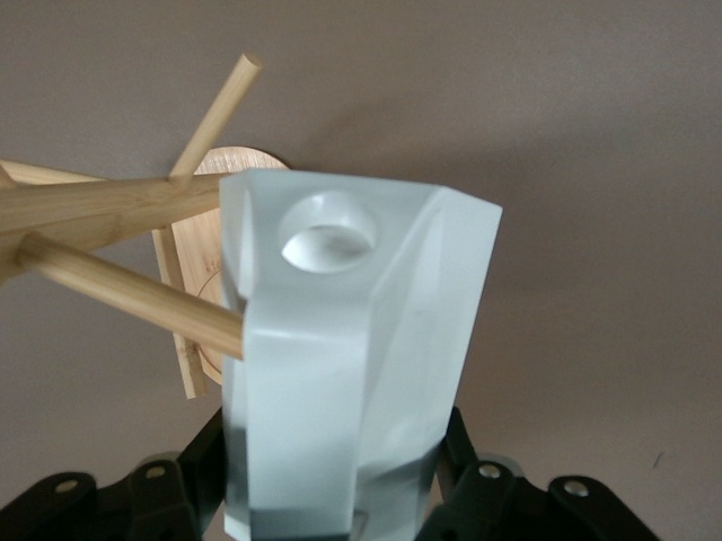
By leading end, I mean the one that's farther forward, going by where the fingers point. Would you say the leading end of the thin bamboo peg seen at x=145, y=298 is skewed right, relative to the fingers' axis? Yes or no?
No.
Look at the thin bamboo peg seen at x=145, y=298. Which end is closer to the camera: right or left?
The right end.
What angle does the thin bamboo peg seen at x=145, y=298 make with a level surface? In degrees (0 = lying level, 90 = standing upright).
22 degrees.
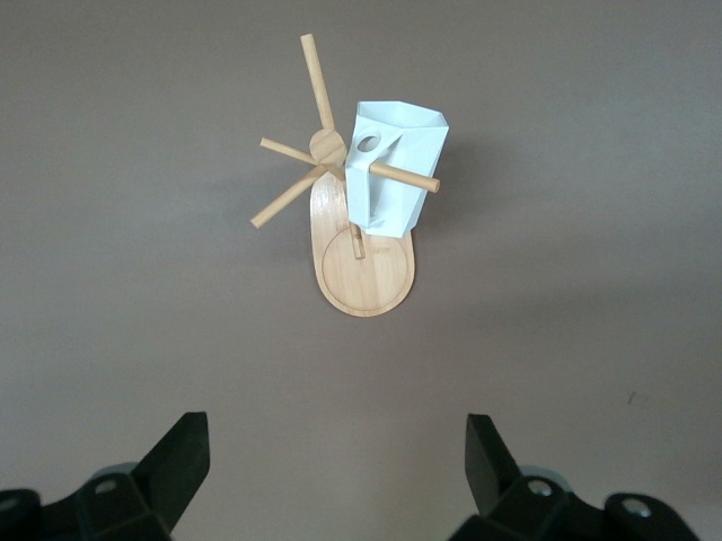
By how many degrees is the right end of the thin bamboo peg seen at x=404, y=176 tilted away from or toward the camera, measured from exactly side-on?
Toward the camera by 23 degrees.
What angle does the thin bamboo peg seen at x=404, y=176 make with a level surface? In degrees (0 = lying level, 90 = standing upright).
23 degrees.
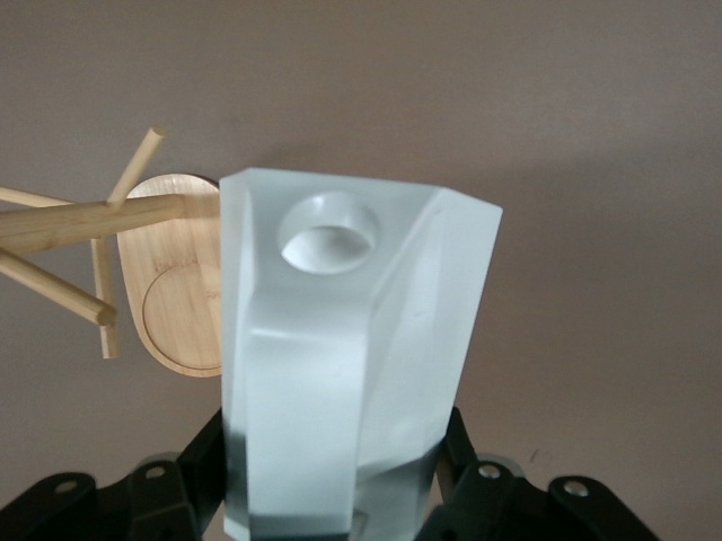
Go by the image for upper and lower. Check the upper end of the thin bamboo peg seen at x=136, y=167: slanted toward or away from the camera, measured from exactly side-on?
Toward the camera.
